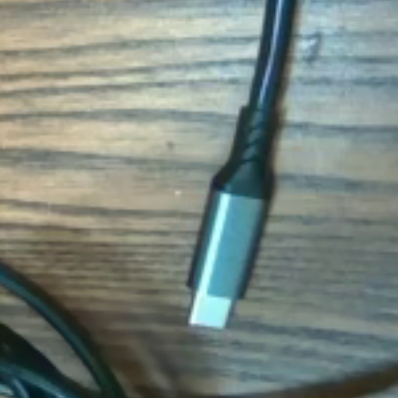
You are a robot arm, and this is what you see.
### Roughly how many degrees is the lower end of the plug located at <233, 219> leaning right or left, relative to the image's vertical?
left by 15 degrees

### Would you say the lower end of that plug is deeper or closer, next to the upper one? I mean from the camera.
deeper

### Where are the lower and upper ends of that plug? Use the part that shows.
<205, 327> and <262, 109>

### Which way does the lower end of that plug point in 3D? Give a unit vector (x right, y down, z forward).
x=-0.23, y=0.95, z=0.21

